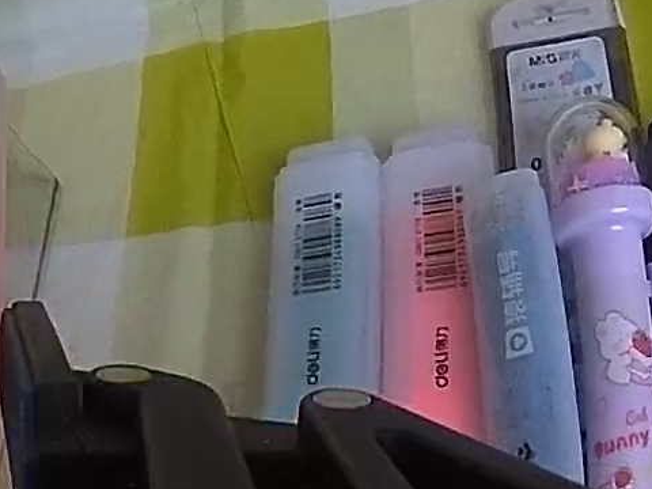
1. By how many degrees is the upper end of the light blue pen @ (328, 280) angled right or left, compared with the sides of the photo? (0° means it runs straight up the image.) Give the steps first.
Ends: upper (333, 137); lower (316, 422)
Result: Right by 3 degrees.
